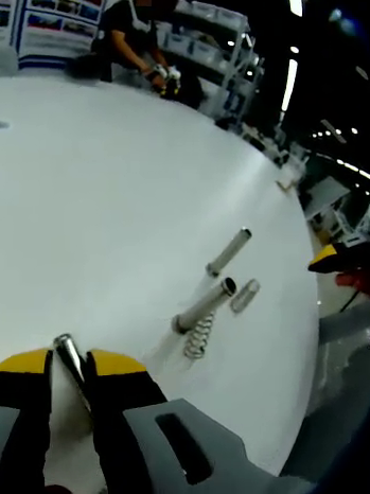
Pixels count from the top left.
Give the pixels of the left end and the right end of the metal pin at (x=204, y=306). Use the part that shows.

(x=173, y=329) and (x=234, y=281)

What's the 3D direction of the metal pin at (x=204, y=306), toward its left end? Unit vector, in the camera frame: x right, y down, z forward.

(-0.51, 0.64, 0.57)

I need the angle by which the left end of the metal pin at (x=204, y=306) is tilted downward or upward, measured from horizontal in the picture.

38 deg down

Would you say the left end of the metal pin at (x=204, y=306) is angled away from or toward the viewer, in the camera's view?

away

